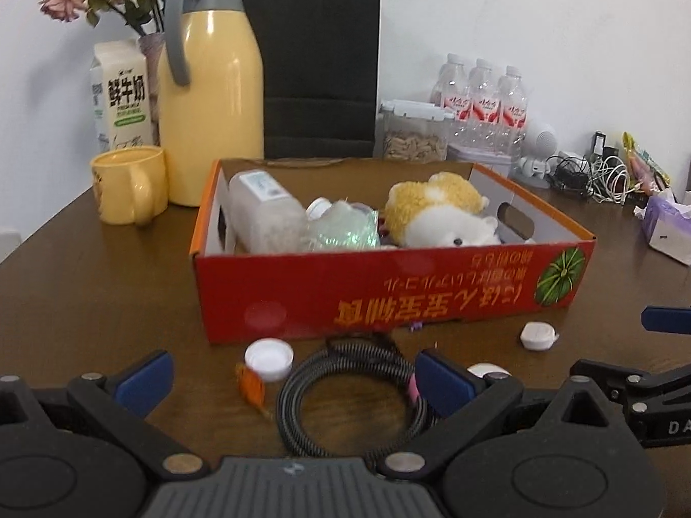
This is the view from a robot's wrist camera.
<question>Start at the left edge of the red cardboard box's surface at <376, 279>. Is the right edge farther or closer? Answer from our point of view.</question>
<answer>Farther.</answer>
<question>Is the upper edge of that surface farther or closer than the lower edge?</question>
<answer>Closer.</answer>
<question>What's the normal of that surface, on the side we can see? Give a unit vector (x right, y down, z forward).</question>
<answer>(0.24, 0.53, -0.81)</answer>
